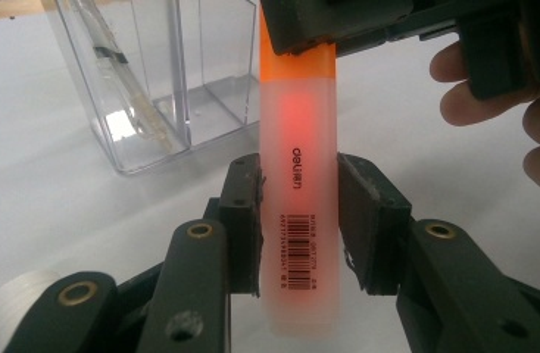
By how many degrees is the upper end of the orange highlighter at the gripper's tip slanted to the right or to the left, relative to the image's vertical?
0°

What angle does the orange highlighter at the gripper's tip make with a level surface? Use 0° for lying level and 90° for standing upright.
40°

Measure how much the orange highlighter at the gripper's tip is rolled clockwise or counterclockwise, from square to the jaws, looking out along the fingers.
0°

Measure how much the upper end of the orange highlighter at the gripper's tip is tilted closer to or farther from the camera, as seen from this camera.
2° farther

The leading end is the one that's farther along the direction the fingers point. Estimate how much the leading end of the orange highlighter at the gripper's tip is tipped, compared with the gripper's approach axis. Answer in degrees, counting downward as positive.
-71

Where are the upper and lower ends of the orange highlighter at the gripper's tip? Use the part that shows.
(299, 13) and (301, 336)

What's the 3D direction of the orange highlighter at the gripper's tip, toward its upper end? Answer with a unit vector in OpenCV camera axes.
[0.00, -1.00, 0.03]

